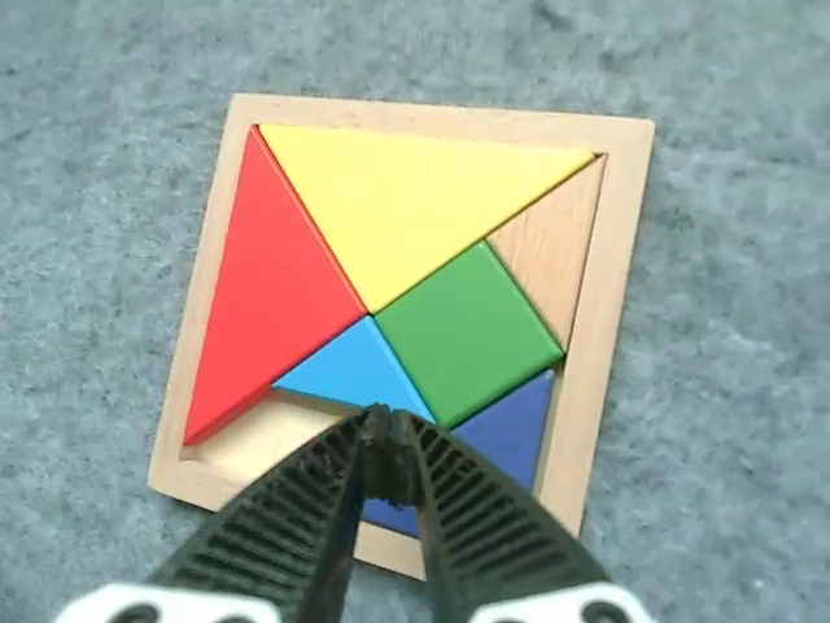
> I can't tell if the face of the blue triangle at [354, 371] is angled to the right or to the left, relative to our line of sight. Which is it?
To the left
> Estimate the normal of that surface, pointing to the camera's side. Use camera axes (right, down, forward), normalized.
[-0.33, -0.08, -0.94]
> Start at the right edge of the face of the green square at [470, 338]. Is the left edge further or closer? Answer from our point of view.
Further
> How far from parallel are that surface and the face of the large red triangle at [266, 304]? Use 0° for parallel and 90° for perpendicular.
1 degree
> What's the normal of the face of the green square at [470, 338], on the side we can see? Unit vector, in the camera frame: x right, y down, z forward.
[-0.33, -0.11, -0.94]
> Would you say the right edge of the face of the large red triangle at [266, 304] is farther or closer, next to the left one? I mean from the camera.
Closer
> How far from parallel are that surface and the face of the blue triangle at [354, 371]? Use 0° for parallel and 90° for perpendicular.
2 degrees
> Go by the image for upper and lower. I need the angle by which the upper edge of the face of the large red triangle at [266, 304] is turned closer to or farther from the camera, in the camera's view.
Farther from the camera by 8 degrees
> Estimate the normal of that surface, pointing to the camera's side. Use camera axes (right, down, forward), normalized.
[-0.34, -0.11, -0.93]
